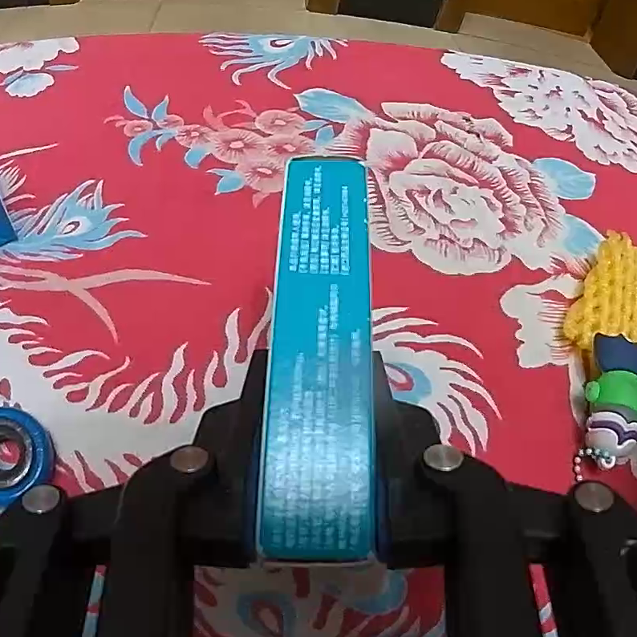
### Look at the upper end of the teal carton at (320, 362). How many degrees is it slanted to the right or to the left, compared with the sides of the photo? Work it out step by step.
Ends: upper (329, 158); lower (312, 563)
Result: right by 2 deg

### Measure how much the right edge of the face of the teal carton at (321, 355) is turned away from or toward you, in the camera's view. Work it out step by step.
Normal (right, down, forward): [0.02, -0.45, -0.89]
Result: away by 2 deg

